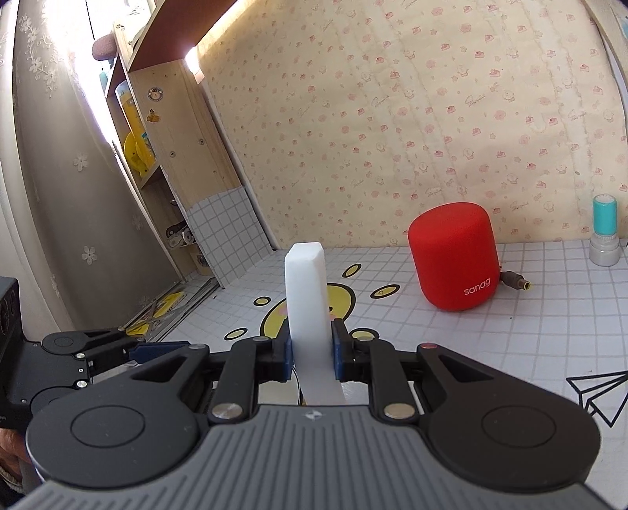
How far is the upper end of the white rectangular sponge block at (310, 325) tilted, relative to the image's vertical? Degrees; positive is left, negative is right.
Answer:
7
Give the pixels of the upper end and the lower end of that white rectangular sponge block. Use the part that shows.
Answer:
(300, 242) and (321, 408)
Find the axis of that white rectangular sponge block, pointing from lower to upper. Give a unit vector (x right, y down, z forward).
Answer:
x=-0.11, y=-0.99, z=-0.03
